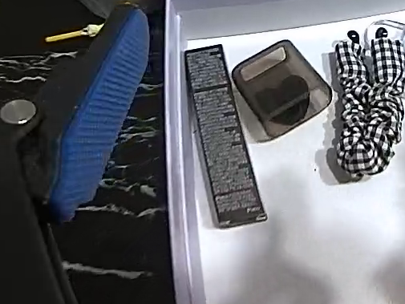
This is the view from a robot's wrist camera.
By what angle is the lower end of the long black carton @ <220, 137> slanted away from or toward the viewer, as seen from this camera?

toward by 22 degrees

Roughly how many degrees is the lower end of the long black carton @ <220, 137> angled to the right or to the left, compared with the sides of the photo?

right by 14 degrees

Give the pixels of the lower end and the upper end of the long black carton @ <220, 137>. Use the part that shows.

<243, 226> and <200, 48>

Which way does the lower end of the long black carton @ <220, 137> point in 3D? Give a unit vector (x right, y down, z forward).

x=0.18, y=0.92, z=-0.35

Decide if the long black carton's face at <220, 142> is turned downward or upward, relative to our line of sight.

up

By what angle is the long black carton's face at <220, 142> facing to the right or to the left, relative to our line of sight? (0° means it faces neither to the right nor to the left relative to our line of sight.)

left by 6 degrees

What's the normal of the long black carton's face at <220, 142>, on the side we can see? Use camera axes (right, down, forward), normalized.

x=-0.13, y=-0.32, z=-0.94

